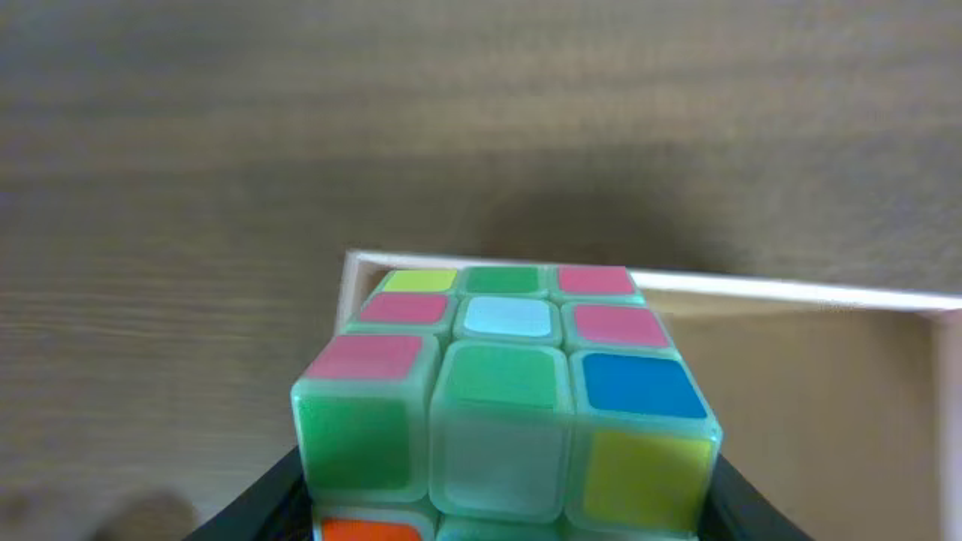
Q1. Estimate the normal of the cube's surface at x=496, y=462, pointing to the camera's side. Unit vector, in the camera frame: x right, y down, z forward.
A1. [-0.09, 0.28, -0.96]

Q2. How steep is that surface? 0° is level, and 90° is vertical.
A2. 27 degrees

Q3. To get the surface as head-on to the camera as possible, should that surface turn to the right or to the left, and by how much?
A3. turn it right by 4 degrees

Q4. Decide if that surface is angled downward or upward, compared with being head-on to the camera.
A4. down

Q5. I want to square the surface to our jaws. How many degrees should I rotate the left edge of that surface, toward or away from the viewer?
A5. turn it toward the viewer by 5 degrees

